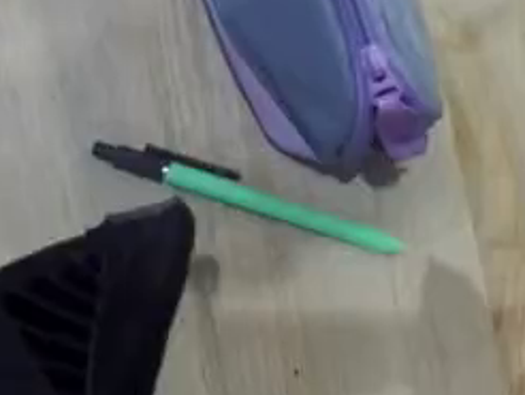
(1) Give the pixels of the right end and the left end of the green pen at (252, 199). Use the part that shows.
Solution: (402, 251) and (94, 145)
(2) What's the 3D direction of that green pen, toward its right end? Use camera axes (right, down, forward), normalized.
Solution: [0.94, 0.33, 0.07]
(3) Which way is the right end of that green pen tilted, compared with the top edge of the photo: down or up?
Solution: Down.
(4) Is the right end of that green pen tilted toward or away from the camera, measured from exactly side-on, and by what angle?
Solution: Away by 3 degrees.
